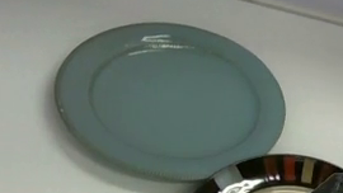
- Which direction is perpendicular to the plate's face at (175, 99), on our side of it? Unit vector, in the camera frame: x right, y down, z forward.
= [0.11, -0.67, -0.73]
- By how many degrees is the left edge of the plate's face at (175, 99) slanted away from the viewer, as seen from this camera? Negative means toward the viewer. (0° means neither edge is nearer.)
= -9
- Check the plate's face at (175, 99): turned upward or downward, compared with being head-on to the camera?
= upward
